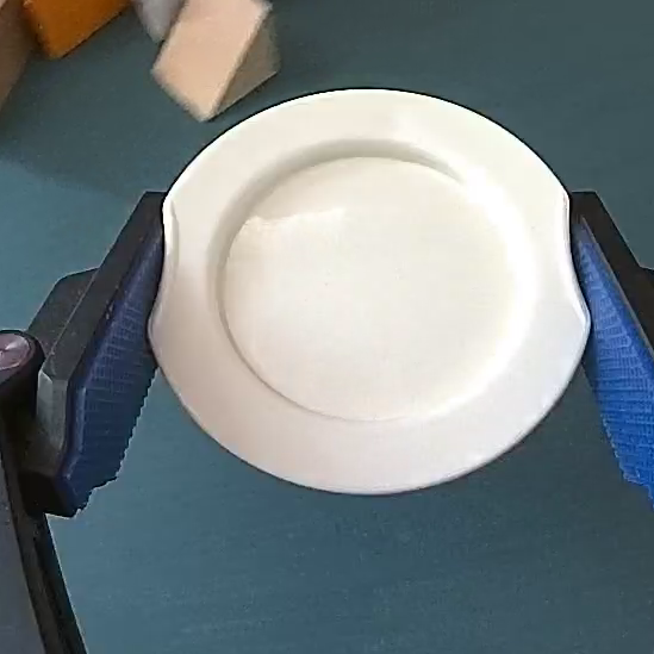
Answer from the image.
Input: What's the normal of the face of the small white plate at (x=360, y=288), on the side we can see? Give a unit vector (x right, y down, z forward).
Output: x=-0.02, y=-0.30, z=-0.96
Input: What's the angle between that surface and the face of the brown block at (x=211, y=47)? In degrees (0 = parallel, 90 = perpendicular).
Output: 43°.
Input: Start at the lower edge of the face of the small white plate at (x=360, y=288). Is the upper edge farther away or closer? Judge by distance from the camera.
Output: Farther away.
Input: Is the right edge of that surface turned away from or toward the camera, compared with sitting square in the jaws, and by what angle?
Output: 2° away.
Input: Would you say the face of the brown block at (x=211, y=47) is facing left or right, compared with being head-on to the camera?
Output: Left.
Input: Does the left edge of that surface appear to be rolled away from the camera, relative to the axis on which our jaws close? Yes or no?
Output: Yes.
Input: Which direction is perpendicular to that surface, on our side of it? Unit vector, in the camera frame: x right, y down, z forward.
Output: x=-0.54, y=0.19, z=-0.82
